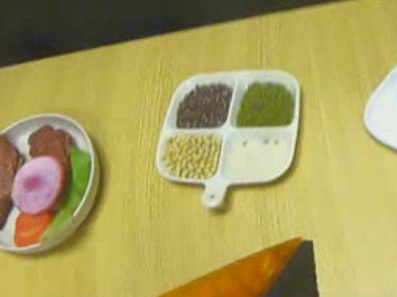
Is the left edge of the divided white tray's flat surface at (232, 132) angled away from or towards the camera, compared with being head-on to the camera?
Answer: Away.
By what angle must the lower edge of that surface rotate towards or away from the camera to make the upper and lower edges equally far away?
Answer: Turn it 34° away from the camera.
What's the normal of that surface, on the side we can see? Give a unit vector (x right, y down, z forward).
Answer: x=-0.29, y=-0.51, z=-0.81
